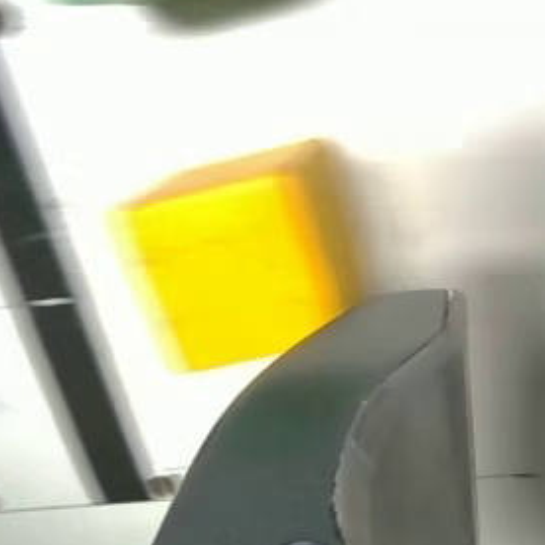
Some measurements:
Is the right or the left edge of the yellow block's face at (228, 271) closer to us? the right edge
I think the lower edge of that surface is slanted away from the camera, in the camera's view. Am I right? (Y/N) Y
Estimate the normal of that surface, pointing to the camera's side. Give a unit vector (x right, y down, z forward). [-0.25, 0.31, -0.92]
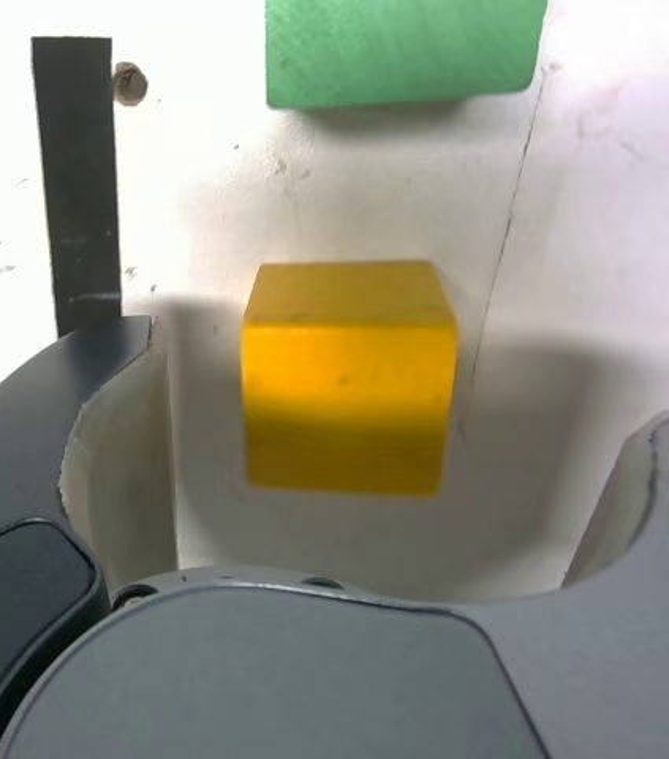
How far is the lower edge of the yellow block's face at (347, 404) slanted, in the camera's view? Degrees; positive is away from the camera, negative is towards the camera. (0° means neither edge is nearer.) 28
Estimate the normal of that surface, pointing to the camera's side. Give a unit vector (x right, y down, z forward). [0.00, 0.44, -0.90]
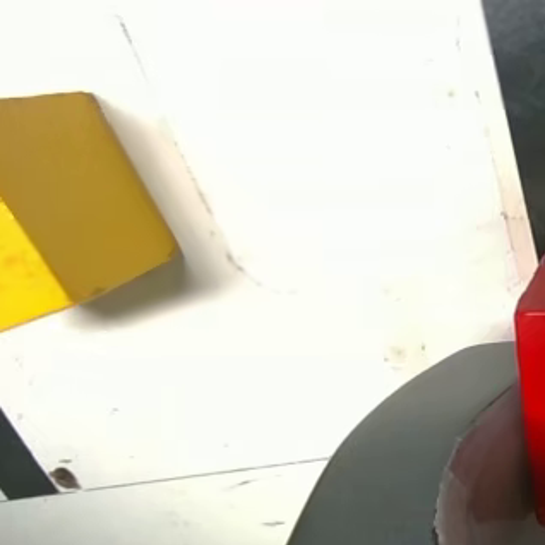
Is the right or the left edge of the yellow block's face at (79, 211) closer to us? the left edge
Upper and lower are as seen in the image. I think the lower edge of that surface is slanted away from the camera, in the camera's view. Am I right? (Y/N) N
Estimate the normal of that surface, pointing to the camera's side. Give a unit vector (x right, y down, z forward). [0.81, -0.29, -0.51]
